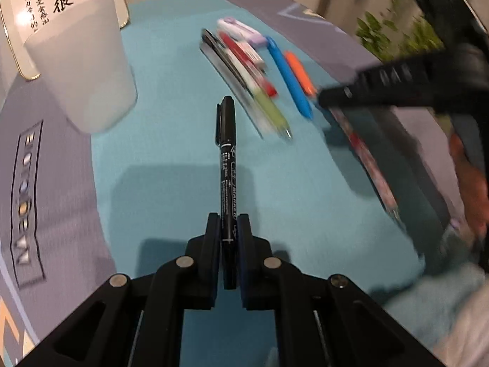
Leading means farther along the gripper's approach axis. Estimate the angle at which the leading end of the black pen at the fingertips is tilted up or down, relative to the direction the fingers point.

Up by 45 degrees

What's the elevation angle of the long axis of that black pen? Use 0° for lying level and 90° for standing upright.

0 degrees

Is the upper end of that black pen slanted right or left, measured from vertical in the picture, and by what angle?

Left by 2 degrees

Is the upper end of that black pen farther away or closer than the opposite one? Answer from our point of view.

Farther away

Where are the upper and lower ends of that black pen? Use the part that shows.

(224,95) and (231,289)

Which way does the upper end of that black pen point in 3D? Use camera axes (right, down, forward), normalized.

[-0.07, -0.90, 0.42]

